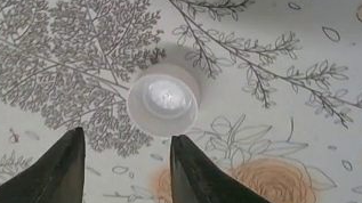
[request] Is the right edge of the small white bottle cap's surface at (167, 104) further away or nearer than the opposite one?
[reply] nearer
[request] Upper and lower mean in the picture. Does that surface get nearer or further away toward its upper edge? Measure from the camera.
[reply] nearer
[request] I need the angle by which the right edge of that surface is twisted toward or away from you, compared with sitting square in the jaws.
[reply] toward by 16 deg
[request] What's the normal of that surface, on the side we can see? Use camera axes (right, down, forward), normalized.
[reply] (-0.18, 0.44, -0.88)
